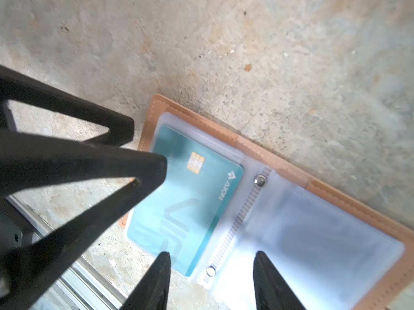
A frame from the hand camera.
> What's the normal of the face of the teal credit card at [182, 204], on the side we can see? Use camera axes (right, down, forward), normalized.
[-0.32, 0.21, -0.92]
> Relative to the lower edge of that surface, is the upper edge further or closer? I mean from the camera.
closer
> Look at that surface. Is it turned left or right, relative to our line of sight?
left
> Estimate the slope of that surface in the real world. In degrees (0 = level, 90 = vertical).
4°
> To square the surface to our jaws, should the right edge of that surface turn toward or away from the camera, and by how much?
turn it away from the camera by 19°
